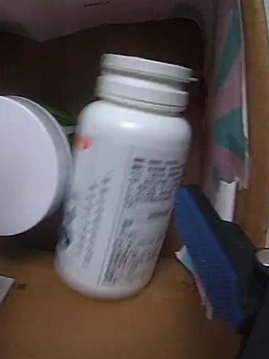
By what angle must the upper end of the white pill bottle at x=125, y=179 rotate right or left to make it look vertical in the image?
turn it 11° left
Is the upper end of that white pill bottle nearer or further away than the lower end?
nearer
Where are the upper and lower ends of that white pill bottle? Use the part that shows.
x=144, y=58 and x=99, y=298
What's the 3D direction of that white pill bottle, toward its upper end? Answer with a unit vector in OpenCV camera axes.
x=0.17, y=-0.96, z=-0.24
